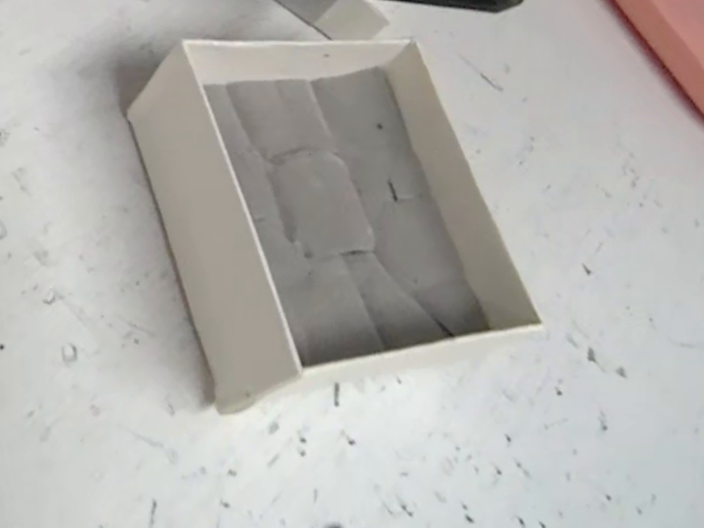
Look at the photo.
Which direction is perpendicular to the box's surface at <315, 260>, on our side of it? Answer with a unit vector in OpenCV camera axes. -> x=0.62, y=-0.30, z=-0.73
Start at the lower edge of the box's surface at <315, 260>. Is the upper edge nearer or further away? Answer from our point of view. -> further away
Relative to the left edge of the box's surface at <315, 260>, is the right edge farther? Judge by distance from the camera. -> yes
